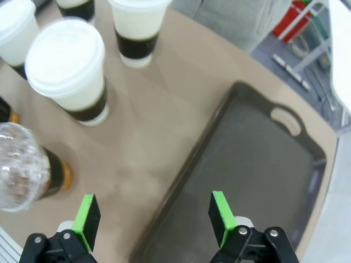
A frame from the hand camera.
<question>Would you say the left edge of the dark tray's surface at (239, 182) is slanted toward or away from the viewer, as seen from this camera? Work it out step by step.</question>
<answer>Normal (right, down, forward): (0.20, -0.24, -0.95)
Result: toward the viewer</answer>
